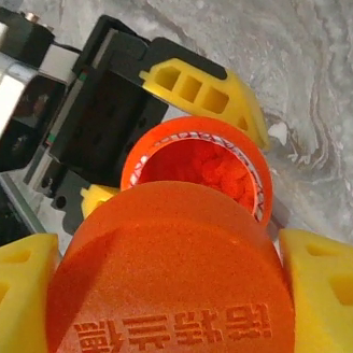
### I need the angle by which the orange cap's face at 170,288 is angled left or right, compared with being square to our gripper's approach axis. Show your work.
Normal (right, down, forward): x=-0.02, y=0.31, z=-0.95
Fingers: x=-0.03, y=-0.59, z=0.81
Result: left by 3°

